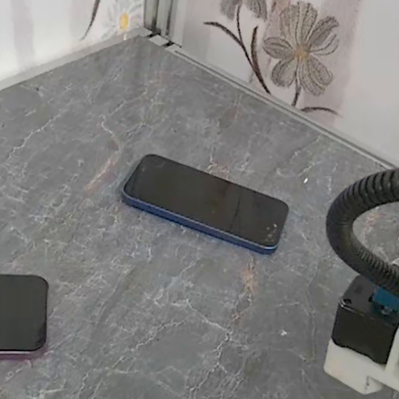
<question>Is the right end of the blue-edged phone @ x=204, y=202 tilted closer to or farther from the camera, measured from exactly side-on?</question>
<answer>Closer.</answer>
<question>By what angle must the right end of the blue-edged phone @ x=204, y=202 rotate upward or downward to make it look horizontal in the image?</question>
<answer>Turn it up by 21 degrees.</answer>
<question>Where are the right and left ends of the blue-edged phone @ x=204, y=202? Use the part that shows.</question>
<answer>x=281, y=232 and x=126, y=173</answer>
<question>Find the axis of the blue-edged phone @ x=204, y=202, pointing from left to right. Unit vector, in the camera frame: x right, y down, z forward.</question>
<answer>x=0.93, y=0.33, z=-0.15</answer>
